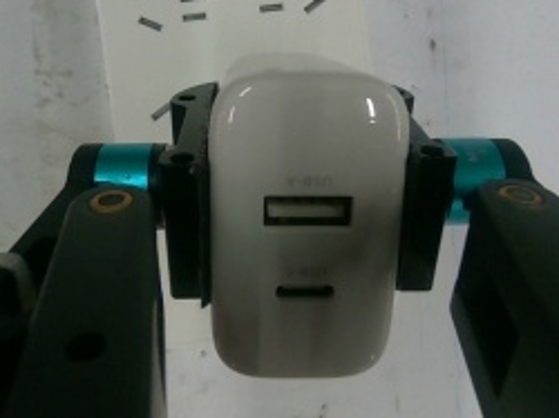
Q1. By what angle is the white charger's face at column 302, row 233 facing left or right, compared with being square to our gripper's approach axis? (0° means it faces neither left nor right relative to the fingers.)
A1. 2 deg left

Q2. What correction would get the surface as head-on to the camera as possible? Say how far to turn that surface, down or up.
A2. turn it 22 deg up

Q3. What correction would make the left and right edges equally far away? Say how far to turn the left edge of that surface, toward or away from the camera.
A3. turn it 5 deg away from the camera

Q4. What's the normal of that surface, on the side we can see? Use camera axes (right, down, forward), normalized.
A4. [0.03, 0.33, -0.94]

